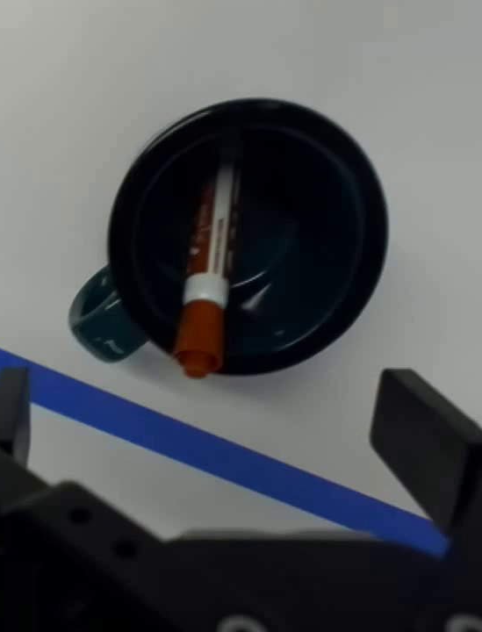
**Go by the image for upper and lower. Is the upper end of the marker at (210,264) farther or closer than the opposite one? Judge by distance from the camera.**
farther

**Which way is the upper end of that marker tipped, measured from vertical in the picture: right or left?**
right

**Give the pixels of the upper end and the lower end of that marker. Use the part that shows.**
(228,146) and (193,377)

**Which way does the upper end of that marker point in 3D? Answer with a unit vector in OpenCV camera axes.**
[0.09, -0.84, 0.54]

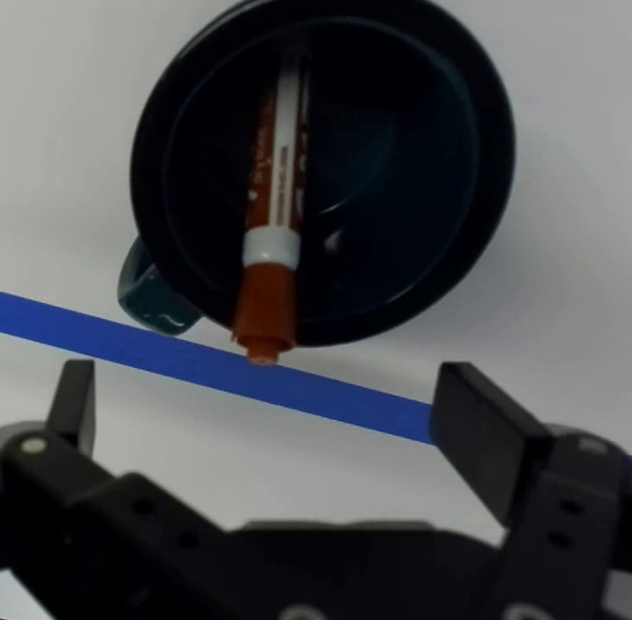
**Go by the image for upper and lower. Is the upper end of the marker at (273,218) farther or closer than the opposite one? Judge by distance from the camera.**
farther

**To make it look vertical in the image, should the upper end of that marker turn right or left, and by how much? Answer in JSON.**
{"turn": "left", "degrees": 5}

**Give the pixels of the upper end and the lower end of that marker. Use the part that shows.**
(288,61) and (259,364)

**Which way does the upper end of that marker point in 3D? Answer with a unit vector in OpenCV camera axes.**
[0.06, -0.94, 0.35]

